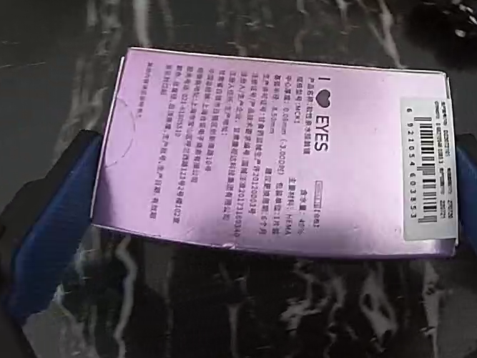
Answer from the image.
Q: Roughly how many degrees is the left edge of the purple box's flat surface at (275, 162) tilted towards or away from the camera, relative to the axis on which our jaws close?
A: 1° away
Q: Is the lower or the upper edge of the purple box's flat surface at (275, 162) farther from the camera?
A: upper
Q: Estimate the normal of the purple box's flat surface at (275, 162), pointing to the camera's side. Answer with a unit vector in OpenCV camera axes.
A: (-0.07, -0.16, -0.98)
